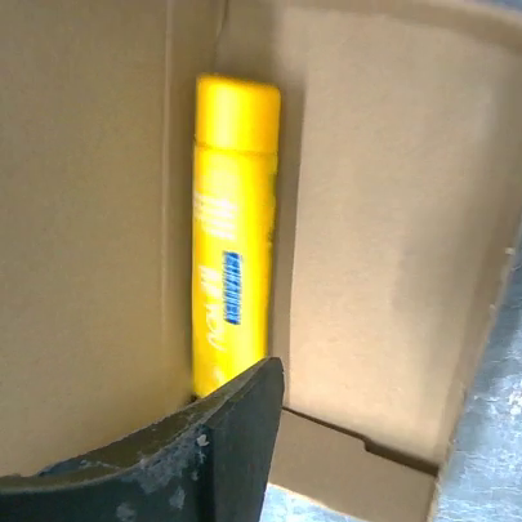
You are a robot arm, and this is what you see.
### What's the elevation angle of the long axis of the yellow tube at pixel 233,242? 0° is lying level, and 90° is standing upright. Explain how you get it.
Ends: upper 240,80; lower 228,396
Axis, lower to upper (right, down, forward): (0.07, -0.91, -0.42)
Up: (-0.44, 0.20, -0.87)
Result: 9°

